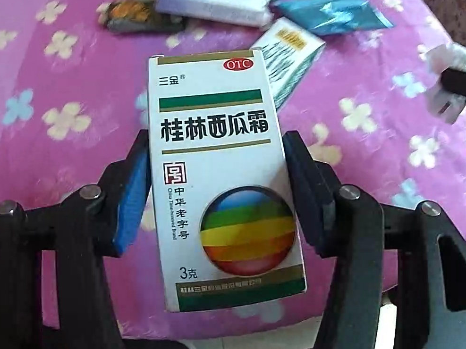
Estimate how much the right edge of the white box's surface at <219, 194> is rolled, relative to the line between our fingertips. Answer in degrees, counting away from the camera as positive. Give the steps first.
Normal (right, down, forward): x=0.10, y=-0.18, z=-0.98
Line between the fingertips: x=1.00, y=-0.01, z=0.07
Result: 1
